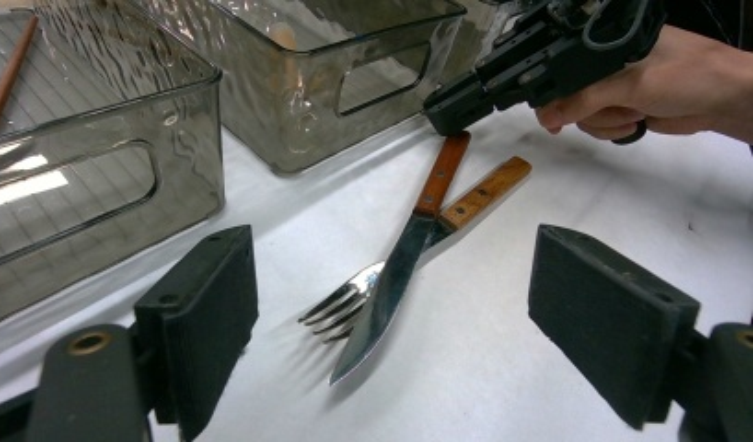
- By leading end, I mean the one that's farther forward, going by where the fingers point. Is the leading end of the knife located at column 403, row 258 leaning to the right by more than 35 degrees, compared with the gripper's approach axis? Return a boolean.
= False
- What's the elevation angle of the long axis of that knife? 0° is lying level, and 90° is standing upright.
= 0 degrees.
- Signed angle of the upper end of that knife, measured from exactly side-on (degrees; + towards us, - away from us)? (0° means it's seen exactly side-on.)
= -46
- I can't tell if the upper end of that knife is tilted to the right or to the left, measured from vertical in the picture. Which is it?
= To the right.
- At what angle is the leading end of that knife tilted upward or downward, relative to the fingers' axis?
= 26 degrees upward.
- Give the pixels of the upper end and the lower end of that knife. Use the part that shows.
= column 463, row 130 and column 341, row 390
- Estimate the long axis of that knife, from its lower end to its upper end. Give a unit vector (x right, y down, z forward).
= (0.37, -0.63, 0.68)
